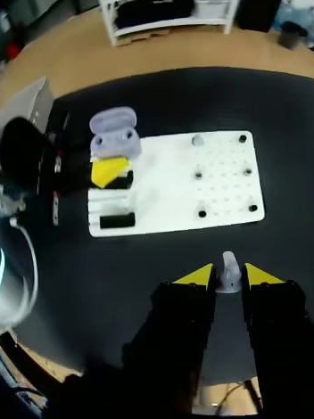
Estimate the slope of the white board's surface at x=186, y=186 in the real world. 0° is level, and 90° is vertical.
0°
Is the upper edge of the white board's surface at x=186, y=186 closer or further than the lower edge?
further
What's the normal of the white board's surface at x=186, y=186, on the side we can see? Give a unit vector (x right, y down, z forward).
x=-0.21, y=-0.10, z=-0.97
